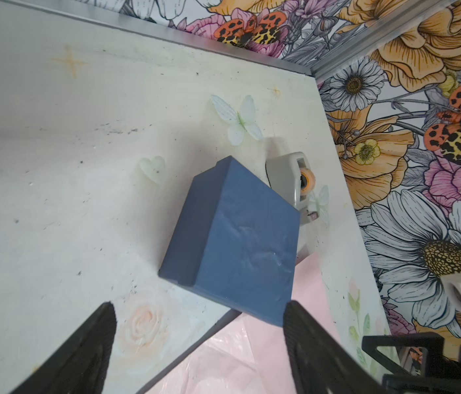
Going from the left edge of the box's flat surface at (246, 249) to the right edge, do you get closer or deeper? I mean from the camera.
deeper

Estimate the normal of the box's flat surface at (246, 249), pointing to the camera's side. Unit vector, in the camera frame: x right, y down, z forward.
[0.67, -0.18, -0.72]

